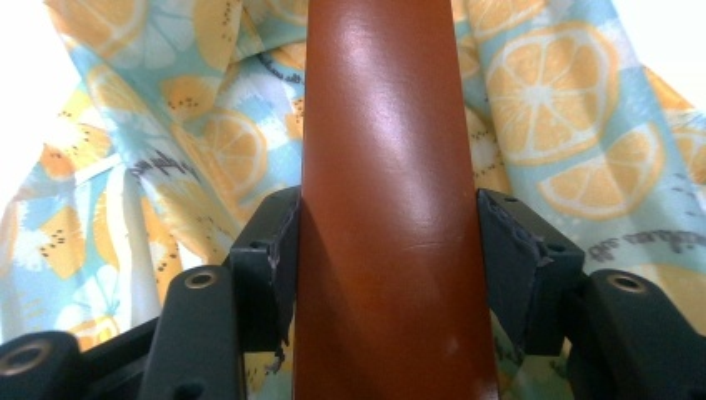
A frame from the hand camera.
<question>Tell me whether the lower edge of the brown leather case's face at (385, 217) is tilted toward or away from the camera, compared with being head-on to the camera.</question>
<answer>toward</answer>
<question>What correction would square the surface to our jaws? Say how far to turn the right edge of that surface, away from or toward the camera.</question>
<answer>turn it away from the camera by 1°</answer>
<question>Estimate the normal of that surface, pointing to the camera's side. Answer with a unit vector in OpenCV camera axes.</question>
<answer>(-0.01, -0.29, -0.96)</answer>
